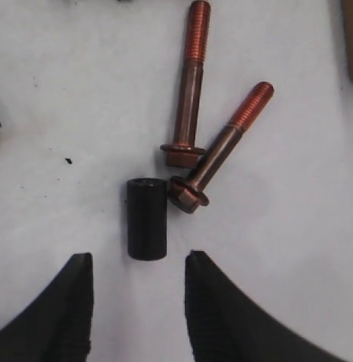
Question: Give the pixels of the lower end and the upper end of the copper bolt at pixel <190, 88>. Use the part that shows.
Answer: <181, 167> and <201, 0>

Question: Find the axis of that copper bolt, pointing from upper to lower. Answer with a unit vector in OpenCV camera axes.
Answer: x=-0.12, y=0.99, z=0.06

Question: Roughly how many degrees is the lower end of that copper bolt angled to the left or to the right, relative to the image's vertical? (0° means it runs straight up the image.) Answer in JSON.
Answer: {"direction": "left", "degrees": 7}

